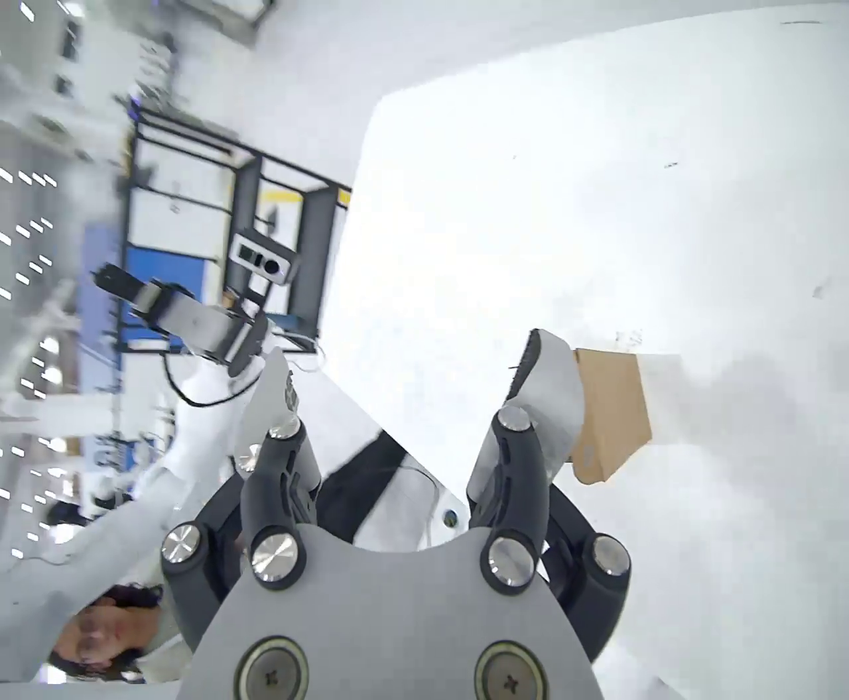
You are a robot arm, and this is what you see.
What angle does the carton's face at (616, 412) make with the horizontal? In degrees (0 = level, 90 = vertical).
89 deg
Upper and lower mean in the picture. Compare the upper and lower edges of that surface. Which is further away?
upper
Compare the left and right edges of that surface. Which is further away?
right
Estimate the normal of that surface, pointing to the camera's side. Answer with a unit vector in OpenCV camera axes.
(0.68, -0.19, -0.71)
